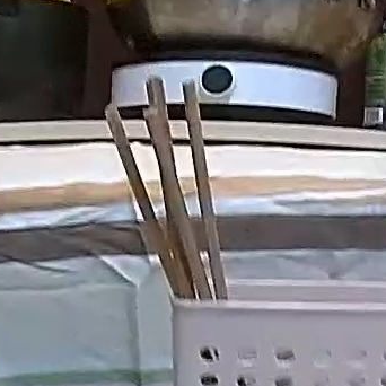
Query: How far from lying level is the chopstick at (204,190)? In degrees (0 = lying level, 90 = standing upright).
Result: 74°
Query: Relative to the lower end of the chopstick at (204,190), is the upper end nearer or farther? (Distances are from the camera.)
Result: nearer
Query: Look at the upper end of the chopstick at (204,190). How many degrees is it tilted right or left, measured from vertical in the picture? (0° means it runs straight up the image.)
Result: left by 9°
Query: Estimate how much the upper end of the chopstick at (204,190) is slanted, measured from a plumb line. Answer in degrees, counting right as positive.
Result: -11
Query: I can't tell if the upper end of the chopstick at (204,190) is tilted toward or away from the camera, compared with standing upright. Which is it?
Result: toward the camera
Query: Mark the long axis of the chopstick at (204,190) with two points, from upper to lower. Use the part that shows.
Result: (187,80) and (222,300)
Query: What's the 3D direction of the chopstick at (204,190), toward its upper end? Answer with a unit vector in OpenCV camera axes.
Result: (-0.16, -0.95, -0.26)
